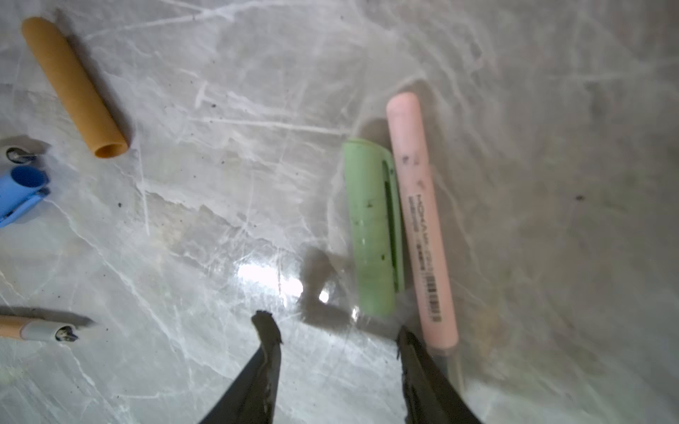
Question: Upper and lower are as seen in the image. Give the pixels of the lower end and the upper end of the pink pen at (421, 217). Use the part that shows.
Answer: (444, 351) and (399, 93)

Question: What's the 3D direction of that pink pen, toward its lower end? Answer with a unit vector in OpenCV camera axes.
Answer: x=0.21, y=0.97, z=0.09

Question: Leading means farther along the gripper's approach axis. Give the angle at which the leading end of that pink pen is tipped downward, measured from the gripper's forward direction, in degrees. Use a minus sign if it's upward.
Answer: -68

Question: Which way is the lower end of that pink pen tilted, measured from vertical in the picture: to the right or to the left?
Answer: to the right

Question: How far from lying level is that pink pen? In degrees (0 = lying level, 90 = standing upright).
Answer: 4 deg

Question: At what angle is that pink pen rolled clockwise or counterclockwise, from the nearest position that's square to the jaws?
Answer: 13 deg counterclockwise

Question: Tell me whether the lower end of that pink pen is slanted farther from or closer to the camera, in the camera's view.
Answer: farther from the camera

